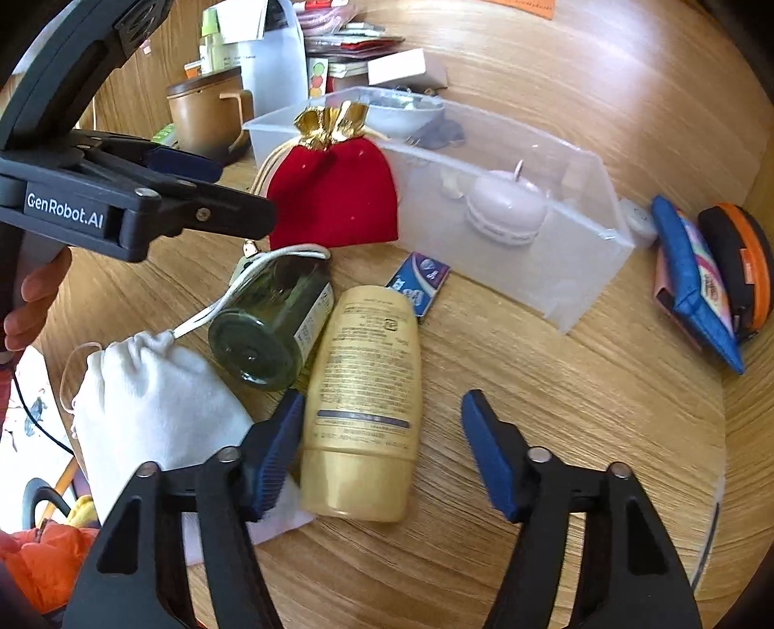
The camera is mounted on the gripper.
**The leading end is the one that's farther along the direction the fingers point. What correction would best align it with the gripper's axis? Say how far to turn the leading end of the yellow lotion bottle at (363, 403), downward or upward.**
Turn it down by 41 deg

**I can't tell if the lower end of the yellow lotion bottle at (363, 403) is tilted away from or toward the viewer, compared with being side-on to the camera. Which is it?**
Toward

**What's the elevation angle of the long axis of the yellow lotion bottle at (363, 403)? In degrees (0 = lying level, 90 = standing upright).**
2 deg

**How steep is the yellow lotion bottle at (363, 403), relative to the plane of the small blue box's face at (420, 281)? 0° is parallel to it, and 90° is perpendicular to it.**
3 deg

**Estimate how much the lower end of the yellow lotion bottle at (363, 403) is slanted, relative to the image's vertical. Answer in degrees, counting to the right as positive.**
-6

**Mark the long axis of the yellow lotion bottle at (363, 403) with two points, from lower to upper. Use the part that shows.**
(352, 520) and (375, 285)

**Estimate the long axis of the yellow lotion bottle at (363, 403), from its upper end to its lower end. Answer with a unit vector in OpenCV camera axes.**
(-0.06, 0.81, -0.58)

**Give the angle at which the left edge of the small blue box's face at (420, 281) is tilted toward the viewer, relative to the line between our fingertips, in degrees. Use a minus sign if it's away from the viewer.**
4

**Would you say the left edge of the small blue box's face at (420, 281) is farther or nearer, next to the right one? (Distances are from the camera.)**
Nearer

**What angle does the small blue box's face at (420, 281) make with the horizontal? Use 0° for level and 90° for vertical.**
1 deg

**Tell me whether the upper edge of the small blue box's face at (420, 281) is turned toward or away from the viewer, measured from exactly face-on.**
Away

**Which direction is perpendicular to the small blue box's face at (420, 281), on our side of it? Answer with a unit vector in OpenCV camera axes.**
(0.09, -0.61, -0.79)

